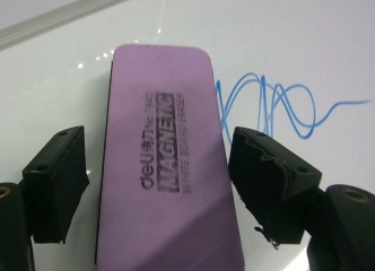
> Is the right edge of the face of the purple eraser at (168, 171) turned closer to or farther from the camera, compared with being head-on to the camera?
farther
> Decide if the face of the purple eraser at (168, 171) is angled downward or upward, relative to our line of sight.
up
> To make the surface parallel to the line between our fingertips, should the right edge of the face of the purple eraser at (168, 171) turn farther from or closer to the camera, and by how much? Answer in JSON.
{"turn": "closer", "degrees": 4}
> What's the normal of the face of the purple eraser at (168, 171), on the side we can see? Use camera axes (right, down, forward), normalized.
[0.25, -0.42, -0.87]
